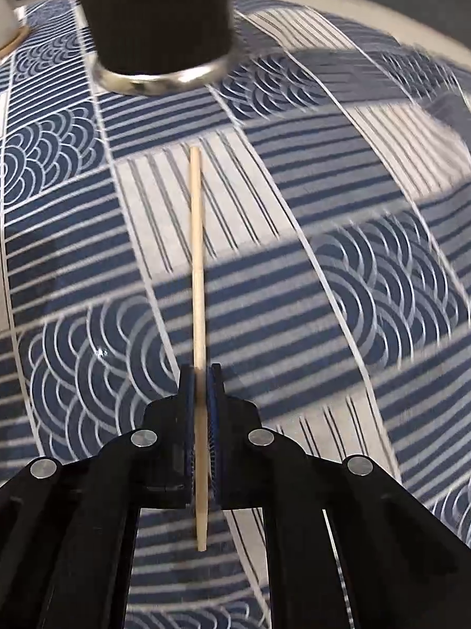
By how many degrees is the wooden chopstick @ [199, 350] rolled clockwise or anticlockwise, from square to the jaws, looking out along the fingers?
Anticlockwise by 1°.
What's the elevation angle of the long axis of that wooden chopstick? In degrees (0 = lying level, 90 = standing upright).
3°.
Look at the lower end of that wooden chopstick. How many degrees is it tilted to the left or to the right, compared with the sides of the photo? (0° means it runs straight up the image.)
Right by 1°.
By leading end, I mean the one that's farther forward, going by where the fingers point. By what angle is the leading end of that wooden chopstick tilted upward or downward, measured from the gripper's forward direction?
Up by 56°.
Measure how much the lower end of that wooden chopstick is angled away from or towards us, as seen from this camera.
Towards by 15°.
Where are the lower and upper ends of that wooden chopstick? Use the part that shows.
[203, 551] and [194, 146]
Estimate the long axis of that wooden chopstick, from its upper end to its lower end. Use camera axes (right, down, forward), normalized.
(0.05, 0.96, -0.27)
